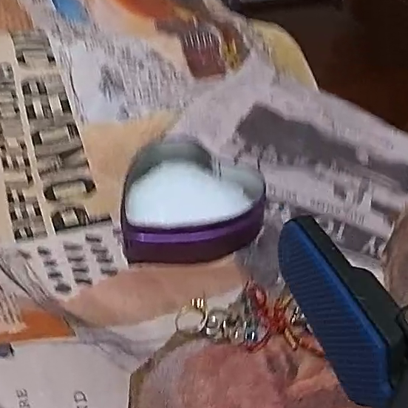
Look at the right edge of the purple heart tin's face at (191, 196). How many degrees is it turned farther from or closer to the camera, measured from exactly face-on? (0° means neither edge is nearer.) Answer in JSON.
{"direction": "farther", "degrees": 11}
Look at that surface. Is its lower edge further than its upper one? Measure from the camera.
No
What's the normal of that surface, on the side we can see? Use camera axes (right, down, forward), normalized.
x=0.16, y=-0.67, z=-0.73
